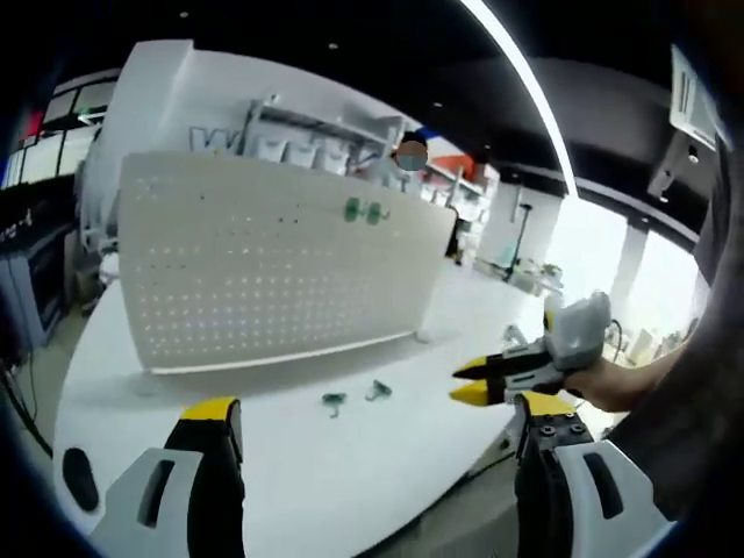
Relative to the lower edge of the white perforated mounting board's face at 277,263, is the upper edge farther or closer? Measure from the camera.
closer
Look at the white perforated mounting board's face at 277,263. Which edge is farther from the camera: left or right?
right
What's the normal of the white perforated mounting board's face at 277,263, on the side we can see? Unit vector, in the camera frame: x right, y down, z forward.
(0.58, 0.38, -0.72)
